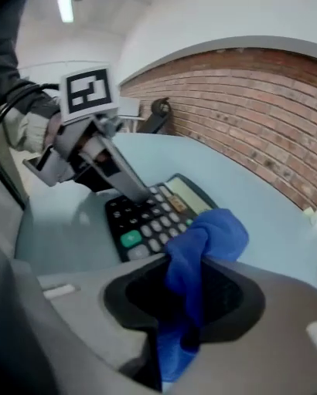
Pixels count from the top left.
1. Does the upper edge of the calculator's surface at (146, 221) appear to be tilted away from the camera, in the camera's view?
Yes
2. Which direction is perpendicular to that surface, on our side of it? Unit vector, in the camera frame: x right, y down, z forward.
[-0.03, -0.68, -0.73]
